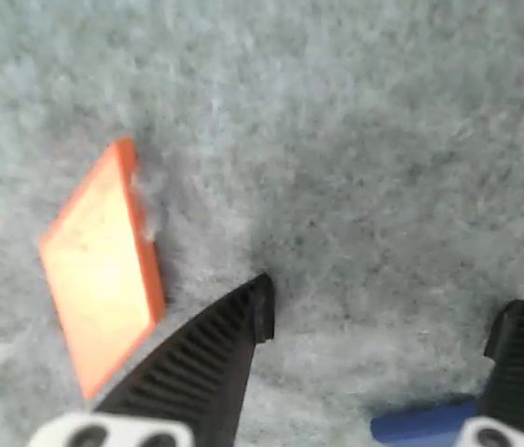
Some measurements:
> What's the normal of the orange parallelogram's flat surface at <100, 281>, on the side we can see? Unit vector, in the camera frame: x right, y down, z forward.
(-0.20, 0.30, -0.93)
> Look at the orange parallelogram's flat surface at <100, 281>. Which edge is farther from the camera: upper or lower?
lower
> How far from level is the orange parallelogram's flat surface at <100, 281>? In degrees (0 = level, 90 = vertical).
6 degrees
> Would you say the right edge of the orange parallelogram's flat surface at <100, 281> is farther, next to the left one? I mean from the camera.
no
